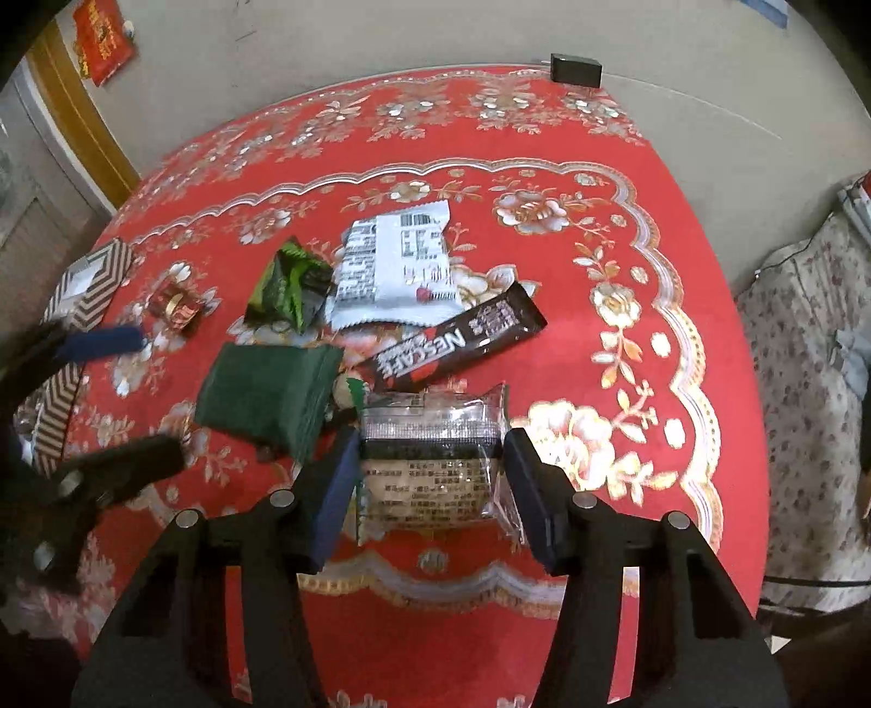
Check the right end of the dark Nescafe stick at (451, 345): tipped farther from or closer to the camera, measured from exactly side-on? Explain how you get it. Ends: right (538, 304); left (364, 386)
Axis, left to right (right, down, forward): (0.90, -0.42, 0.08)
Result: Farther from the camera
